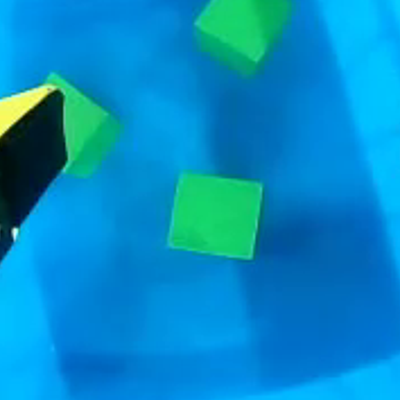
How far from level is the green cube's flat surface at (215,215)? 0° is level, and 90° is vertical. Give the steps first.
Normal (right, down, forward): (-0.02, -0.02, -1.00)
Up: (-0.06, 0.00, -1.00)
Result: 3°
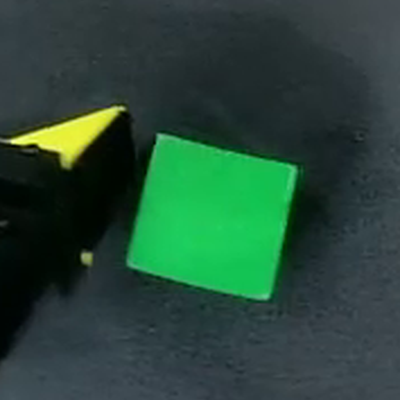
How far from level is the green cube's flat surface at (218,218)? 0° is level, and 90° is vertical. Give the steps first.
Normal (right, down, forward): (-0.14, 0.06, -0.99)
Up: (-0.10, 0.02, -0.99)
Result: 3°
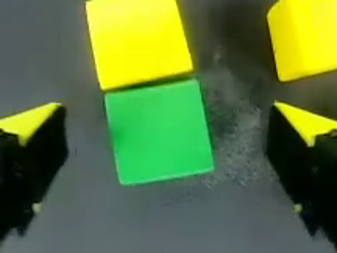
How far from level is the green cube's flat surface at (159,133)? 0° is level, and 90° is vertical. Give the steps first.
Normal (right, down, forward): (-0.04, 0.07, -1.00)
Up: (-0.04, 0.05, -1.00)
Result: 1°
